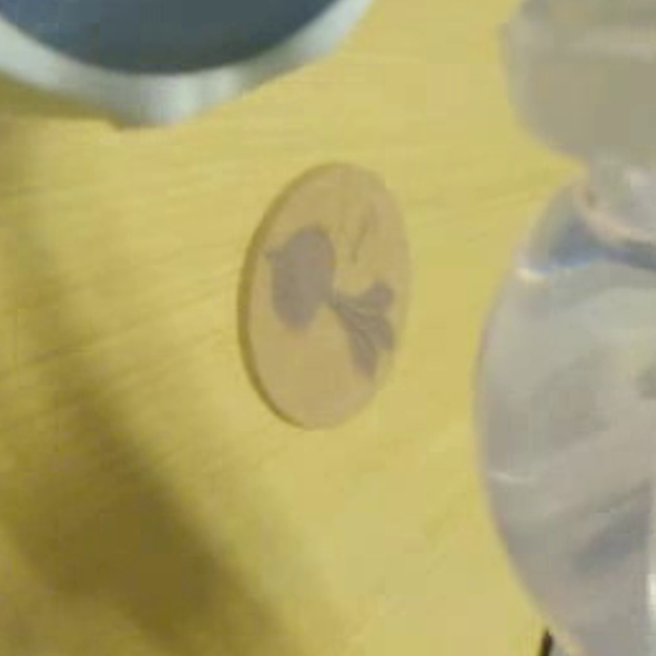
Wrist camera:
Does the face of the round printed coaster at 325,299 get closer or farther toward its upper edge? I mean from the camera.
Closer.
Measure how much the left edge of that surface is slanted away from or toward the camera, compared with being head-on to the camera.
54° toward.
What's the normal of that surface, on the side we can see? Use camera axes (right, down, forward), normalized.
(0.81, 0.15, -0.57)
